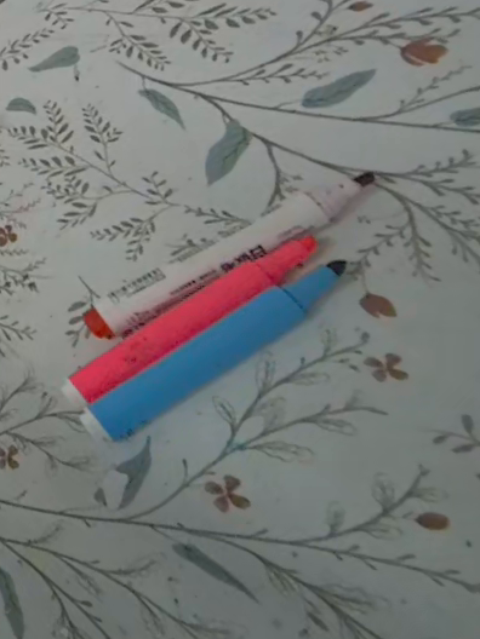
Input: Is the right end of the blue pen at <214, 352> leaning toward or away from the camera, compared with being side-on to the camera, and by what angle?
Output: Away from the camera by 7°.
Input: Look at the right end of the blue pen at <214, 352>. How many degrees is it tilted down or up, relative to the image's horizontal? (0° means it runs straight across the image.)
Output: Up by 34°.
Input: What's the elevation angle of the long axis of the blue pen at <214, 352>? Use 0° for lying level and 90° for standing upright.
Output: 0°.
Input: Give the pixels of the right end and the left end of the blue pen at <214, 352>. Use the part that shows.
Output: <346, 263> and <94, 431>
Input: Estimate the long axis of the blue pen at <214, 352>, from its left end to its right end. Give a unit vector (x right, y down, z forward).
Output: (0.75, -0.64, 0.16)
